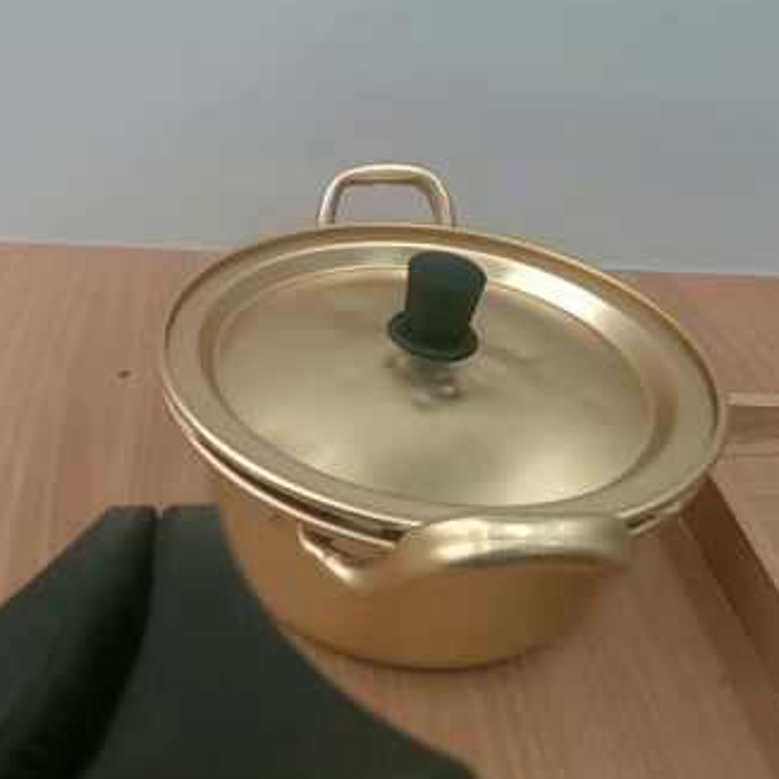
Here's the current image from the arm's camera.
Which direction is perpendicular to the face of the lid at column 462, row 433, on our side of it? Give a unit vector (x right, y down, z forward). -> [0.11, -0.80, -0.59]
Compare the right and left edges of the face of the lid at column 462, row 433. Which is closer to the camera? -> Left.
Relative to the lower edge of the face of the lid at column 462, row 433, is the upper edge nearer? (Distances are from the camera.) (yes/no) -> No.
